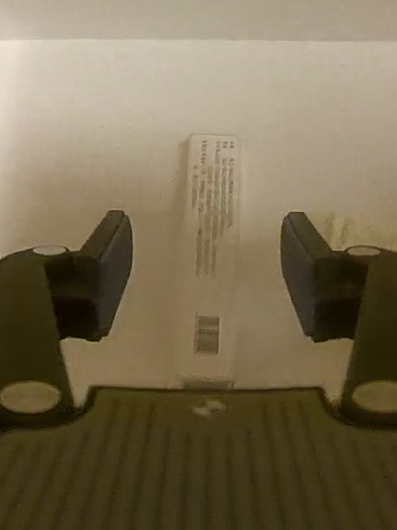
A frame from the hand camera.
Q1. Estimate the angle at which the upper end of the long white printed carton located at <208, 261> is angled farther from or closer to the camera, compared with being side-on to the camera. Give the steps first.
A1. Ends: upper <216, 134>; lower <200, 387>
Axis, lower to upper (right, down, forward): [0.07, -0.93, 0.37]
Result: farther by 23°

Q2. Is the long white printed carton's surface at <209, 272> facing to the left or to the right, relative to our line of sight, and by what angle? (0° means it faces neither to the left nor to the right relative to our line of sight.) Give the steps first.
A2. Normal (right, down, forward): [-0.01, -0.36, -0.93]
Result: 0°

